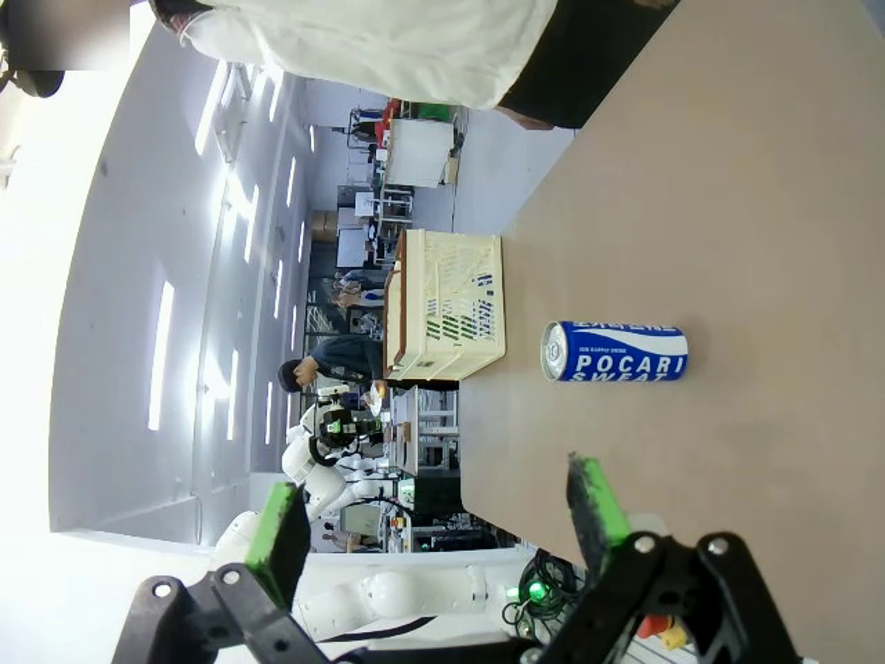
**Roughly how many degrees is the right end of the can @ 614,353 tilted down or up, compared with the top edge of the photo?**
1 deg down

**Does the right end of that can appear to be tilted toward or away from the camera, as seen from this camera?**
away from the camera

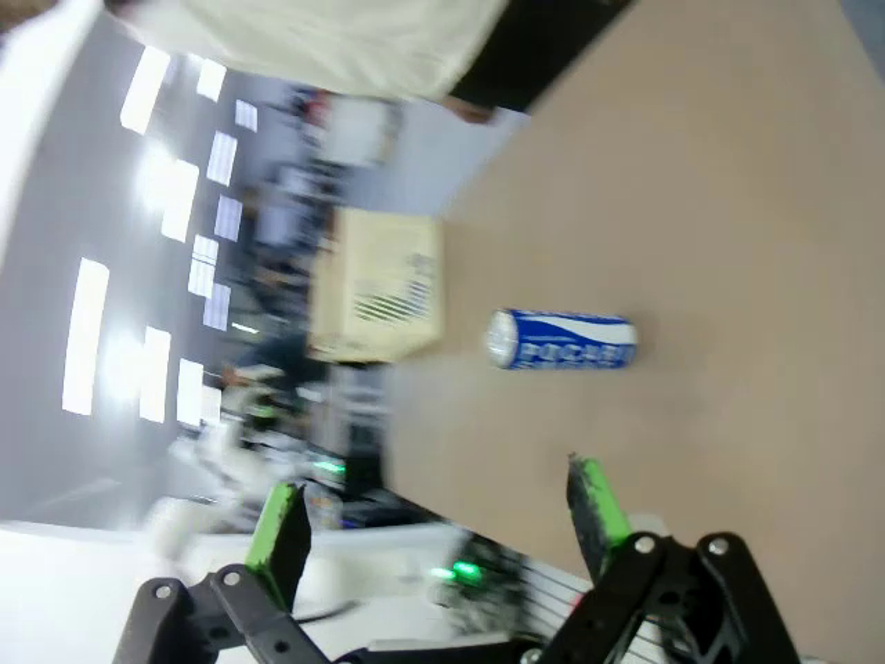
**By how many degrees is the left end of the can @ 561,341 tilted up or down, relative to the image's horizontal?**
2 deg up

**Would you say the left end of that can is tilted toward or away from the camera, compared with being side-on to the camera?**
toward the camera

